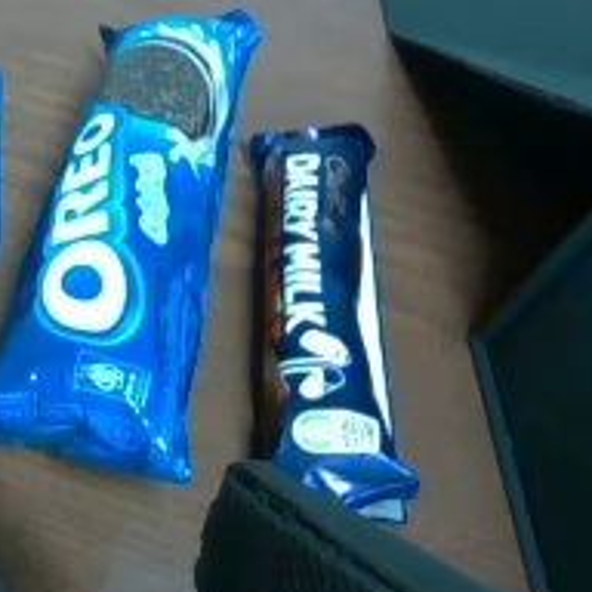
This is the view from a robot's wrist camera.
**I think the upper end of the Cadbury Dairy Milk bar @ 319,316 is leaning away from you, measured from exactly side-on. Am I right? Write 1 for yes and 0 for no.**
1

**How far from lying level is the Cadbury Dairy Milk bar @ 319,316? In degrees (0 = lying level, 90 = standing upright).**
2°

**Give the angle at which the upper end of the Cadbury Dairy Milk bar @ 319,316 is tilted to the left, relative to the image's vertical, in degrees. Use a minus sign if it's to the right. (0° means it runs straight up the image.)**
4

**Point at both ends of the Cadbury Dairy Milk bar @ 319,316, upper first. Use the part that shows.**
306,128 and 333,514

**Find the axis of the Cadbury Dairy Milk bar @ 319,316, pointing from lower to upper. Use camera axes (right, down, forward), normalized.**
[-0.01, -0.75, 0.67]

